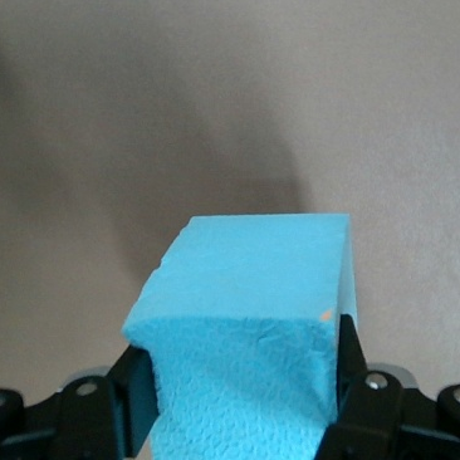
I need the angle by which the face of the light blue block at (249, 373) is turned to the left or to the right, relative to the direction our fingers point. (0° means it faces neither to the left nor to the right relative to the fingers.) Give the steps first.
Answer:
Normal (right, down, forward): (-0.22, 0.31, -0.92)
Fingers: (0.09, -0.25, 0.96)
Result: to the left by 8°
